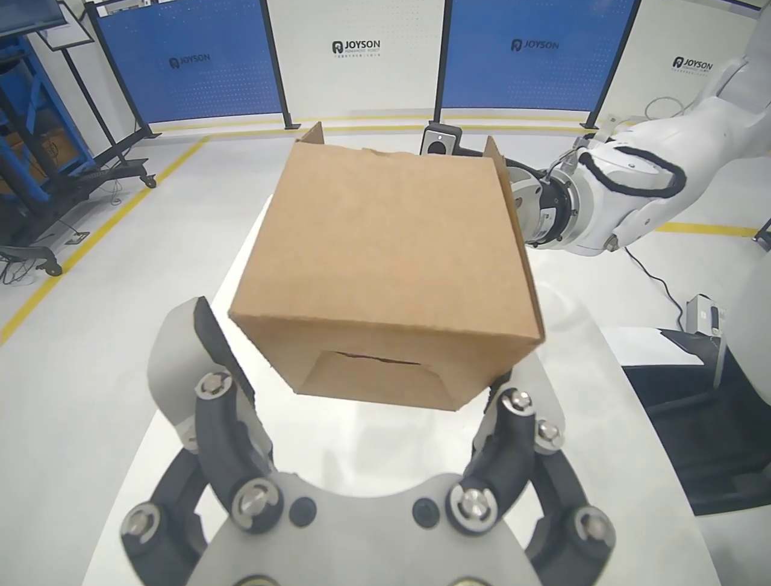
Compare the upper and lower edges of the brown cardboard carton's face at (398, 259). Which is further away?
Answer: the upper edge
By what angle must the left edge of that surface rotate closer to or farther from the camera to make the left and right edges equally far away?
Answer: turn it farther from the camera by 7°
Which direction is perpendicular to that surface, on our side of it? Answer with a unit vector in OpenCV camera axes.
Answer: [0.06, -0.53, -0.84]
